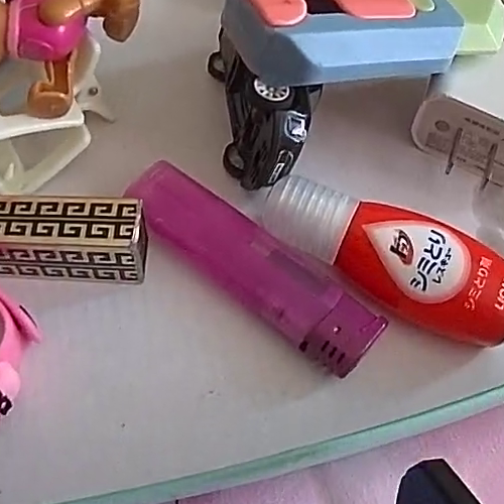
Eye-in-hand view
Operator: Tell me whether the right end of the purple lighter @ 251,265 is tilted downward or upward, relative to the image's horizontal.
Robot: Down
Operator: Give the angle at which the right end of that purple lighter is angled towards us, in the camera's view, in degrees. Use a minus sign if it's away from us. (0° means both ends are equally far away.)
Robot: 17
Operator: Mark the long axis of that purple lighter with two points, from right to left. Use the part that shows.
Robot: 364,356 and 136,176
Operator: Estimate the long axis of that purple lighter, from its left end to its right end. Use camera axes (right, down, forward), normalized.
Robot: (0.76, 0.58, -0.29)
